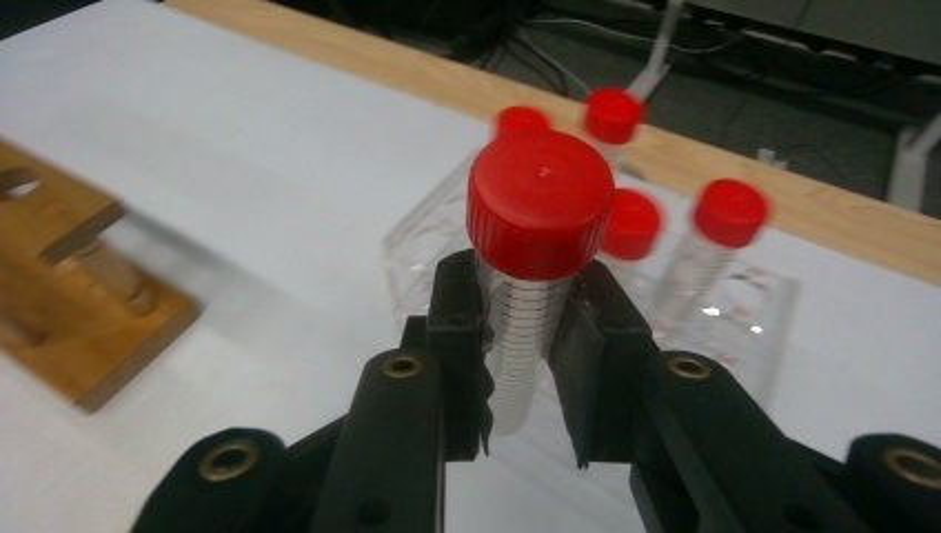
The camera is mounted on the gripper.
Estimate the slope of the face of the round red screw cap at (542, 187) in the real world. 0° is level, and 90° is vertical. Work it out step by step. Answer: Normal (right, down, forward): x=0.04, y=-0.52, z=-0.86
Up: x=0.02, y=-0.63, z=-0.78
Result: 8°
